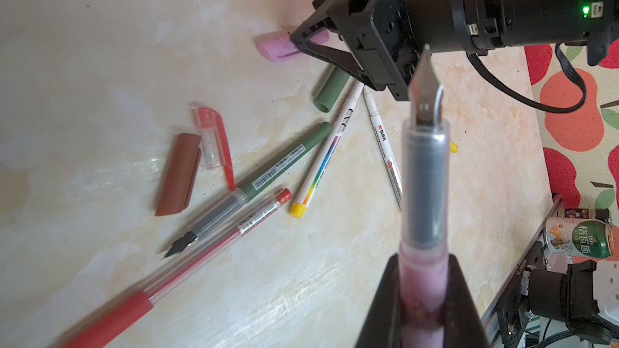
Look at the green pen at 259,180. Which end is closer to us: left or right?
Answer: Left.
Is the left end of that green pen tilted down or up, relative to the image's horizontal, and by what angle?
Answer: 39° down.
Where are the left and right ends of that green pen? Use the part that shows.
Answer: 165,256 and 329,122
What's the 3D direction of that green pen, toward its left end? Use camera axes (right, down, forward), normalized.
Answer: (-0.69, 0.61, -0.39)
